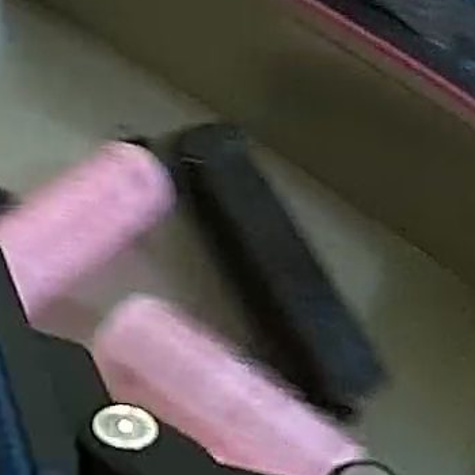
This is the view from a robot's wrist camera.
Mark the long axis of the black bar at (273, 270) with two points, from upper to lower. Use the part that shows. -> (183, 126) and (355, 416)
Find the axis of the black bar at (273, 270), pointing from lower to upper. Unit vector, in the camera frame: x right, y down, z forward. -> (-0.49, -0.77, 0.42)
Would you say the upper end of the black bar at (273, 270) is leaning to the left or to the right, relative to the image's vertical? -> Left
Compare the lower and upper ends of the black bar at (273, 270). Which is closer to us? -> Lower
